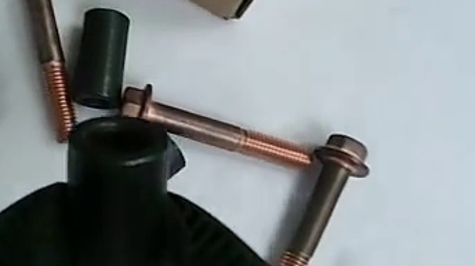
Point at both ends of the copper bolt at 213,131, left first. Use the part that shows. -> 121,101 and 311,162
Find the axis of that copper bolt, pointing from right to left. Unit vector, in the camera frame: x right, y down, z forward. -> (-0.91, -0.29, -0.30)
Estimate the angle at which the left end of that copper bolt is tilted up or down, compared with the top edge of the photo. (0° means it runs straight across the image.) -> 18° up
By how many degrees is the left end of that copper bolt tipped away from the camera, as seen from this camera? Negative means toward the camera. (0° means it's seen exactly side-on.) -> -16
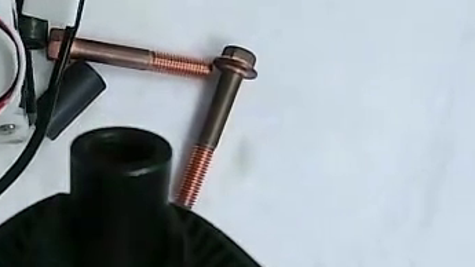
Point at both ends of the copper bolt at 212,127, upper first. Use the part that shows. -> 242,48 and 182,206
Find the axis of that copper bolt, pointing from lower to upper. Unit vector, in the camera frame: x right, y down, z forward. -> (0.35, -0.93, 0.12)
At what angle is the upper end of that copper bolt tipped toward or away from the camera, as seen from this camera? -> 6° away
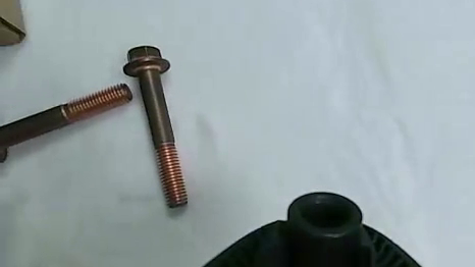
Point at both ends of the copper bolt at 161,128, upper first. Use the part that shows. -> 141,46 and 179,206
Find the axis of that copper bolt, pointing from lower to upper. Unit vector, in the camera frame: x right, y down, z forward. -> (-0.22, -0.97, 0.14)
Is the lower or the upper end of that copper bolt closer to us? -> lower
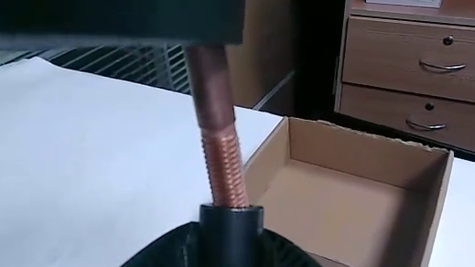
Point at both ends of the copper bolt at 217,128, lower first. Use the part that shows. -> 231,209 and 202,44
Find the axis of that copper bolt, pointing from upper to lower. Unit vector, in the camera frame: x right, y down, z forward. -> (0.15, 0.94, 0.31)
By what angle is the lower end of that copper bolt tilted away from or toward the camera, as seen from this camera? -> 18° away
